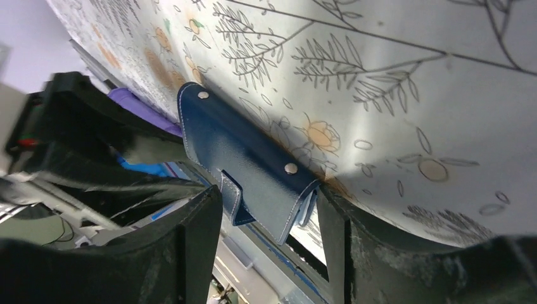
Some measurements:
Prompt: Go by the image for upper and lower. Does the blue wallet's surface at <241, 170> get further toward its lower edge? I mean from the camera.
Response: yes

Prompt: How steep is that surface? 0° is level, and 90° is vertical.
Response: 15 deg

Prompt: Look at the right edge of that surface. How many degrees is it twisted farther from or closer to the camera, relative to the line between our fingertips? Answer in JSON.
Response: {"direction": "closer", "degrees": 43}

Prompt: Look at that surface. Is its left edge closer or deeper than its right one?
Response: deeper

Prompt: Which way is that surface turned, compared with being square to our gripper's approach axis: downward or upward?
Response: up

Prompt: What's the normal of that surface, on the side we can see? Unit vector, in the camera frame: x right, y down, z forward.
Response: (-0.69, 0.41, -0.60)

